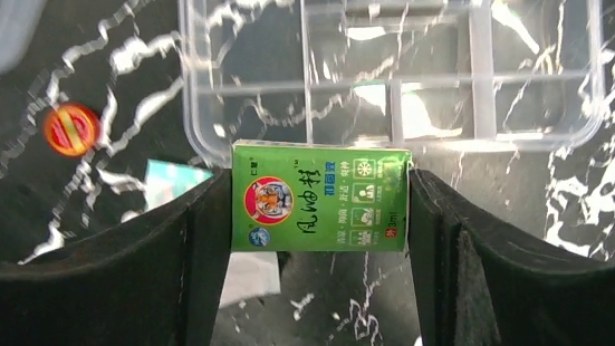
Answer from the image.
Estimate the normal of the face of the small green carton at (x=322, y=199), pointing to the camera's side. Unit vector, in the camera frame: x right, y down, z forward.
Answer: x=0.01, y=0.20, z=-0.98
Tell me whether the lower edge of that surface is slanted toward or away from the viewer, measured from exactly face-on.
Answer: away
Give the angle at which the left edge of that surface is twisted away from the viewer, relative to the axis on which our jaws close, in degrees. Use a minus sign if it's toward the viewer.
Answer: -4
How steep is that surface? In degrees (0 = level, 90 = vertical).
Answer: 5 deg
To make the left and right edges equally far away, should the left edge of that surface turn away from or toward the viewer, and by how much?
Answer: turn it 3 deg away from the viewer
